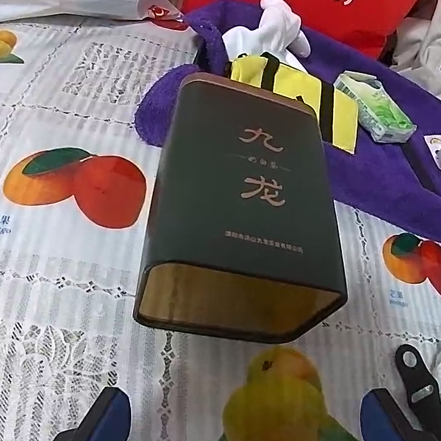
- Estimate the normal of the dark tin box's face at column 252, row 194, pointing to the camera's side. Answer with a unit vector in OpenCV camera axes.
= (0.28, -0.57, -0.77)
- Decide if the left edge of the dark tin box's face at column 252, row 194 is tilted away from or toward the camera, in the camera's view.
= toward the camera
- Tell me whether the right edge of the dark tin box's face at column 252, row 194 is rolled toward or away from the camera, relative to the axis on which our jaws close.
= away from the camera
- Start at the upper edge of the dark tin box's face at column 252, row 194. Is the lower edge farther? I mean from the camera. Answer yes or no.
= no
